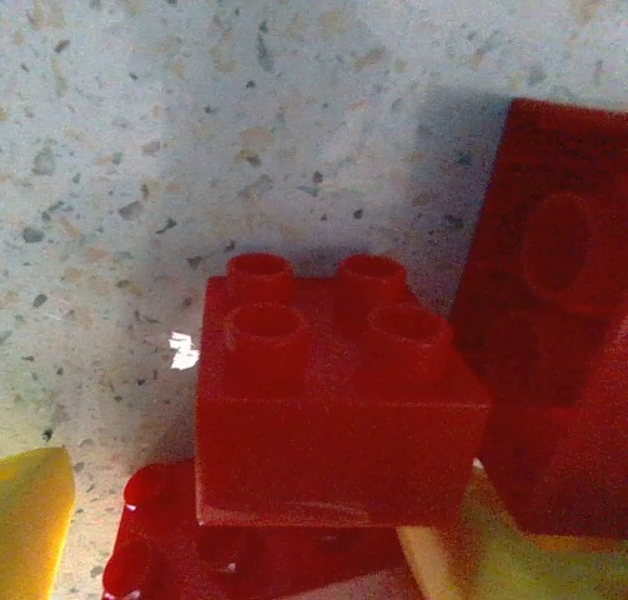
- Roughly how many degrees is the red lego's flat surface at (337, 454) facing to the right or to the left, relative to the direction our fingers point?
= to the left by 1°
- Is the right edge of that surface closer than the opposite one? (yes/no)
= no
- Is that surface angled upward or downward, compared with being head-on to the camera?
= downward
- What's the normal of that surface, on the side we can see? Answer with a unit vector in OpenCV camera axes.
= x=0.12, y=0.44, z=-0.89
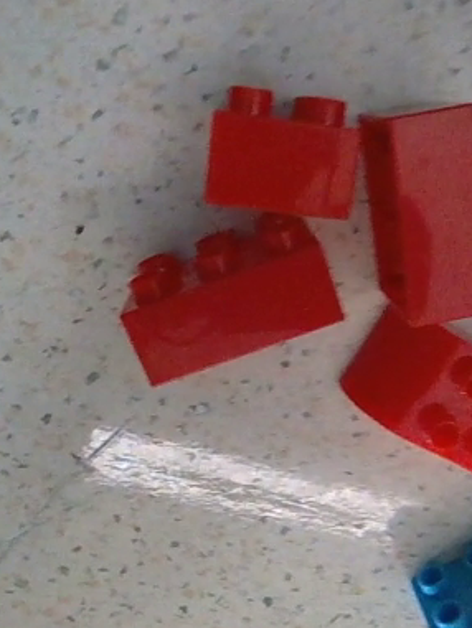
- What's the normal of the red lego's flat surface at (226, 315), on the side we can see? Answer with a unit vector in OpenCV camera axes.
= x=0.02, y=0.31, z=-0.95
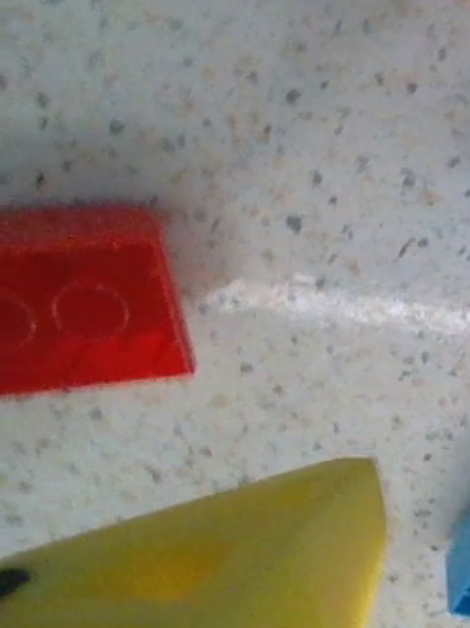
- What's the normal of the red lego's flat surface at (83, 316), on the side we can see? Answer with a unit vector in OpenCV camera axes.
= x=-0.14, y=0.38, z=-0.92
